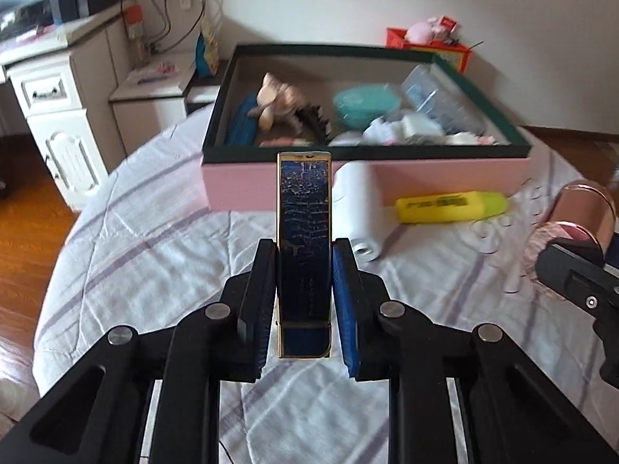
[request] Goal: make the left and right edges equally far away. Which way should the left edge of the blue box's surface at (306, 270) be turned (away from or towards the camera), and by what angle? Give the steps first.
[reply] Normal (right, down, forward): (0.01, -0.07, -1.00)
Result: 0 degrees.
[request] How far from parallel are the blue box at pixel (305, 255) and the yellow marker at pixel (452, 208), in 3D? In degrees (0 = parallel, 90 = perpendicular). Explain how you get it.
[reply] Ends: upper (303, 151); lower (306, 359)
Axis, lower to upper (right, down, forward): (-0.02, -1.00, 0.08)
Other ends: right (508, 204); left (395, 210)
Other axis, left to right: (1.00, 0.00, -0.01)
Result: 89 degrees.
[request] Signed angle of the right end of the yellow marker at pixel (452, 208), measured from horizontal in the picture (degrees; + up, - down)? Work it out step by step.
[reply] Ends: right (508, 204); left (395, 210)
Result: 3
